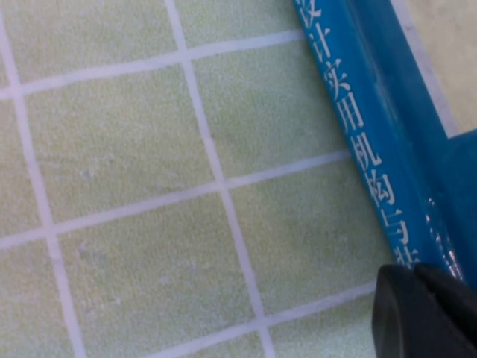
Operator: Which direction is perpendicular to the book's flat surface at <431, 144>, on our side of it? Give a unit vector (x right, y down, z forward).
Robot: x=-0.78, y=0.13, z=-0.61
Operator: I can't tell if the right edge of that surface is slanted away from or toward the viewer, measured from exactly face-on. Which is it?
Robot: toward
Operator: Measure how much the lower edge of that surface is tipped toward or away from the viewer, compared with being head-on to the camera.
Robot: away by 5 degrees
